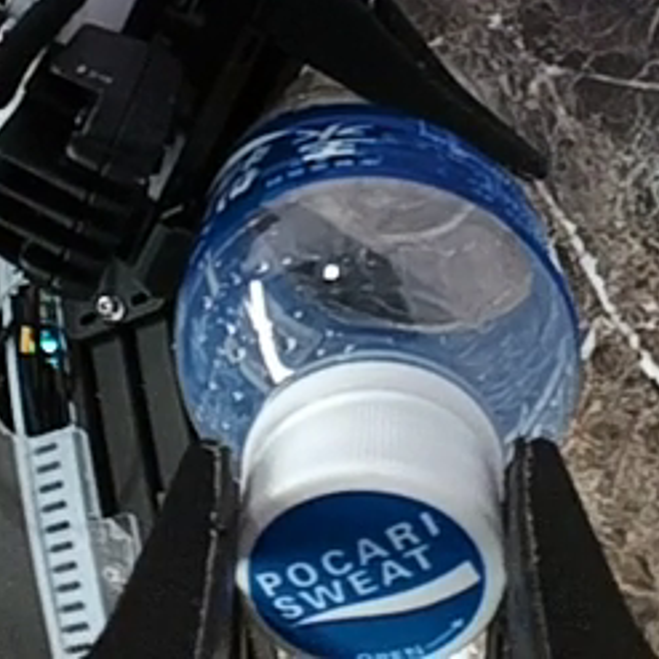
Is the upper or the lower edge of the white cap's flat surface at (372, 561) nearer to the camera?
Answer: the upper edge
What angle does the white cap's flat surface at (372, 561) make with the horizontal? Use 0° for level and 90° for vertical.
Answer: 37 degrees
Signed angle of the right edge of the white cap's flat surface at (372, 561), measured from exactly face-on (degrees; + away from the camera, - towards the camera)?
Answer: -1
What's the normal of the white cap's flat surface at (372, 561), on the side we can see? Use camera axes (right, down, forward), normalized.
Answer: [-0.05, 0.31, -0.95]
